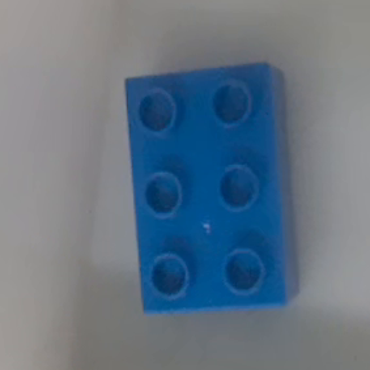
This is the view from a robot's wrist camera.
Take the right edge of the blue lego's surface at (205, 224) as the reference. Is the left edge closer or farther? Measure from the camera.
Farther

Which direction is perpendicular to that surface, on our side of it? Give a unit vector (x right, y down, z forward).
[-0.26, 0.00, -0.96]

